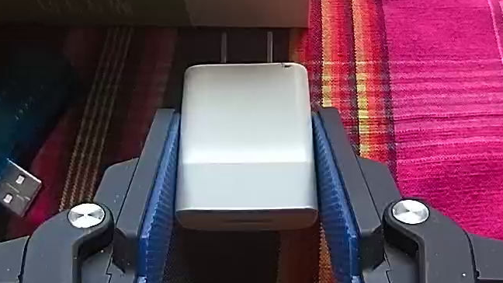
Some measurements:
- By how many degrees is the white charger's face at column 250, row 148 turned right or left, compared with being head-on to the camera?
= Left by 1 degree
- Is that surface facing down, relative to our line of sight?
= No
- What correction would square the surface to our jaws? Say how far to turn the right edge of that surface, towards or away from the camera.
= Turn it away from the camera by 2 degrees
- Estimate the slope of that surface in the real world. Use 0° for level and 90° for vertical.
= 3 degrees
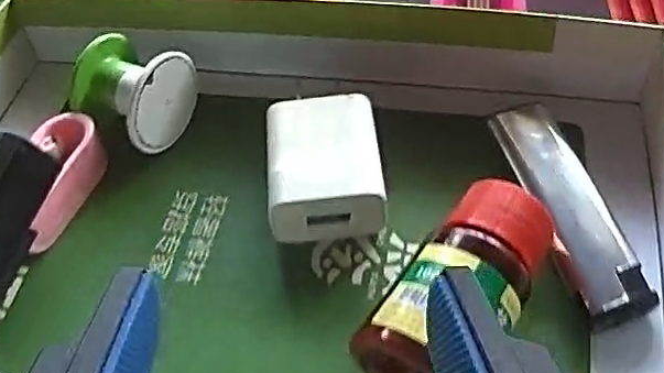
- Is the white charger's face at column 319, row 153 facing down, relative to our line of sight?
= No
